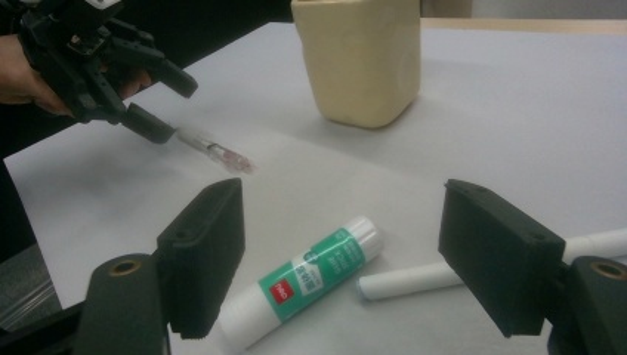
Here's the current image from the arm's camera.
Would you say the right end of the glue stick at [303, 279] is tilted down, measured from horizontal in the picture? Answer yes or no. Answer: No
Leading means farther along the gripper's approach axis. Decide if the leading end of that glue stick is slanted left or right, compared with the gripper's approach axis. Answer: Right
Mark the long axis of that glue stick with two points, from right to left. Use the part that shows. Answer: [376, 229] and [223, 334]
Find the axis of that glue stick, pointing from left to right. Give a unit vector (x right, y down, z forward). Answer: x=0.83, y=-0.49, z=0.27
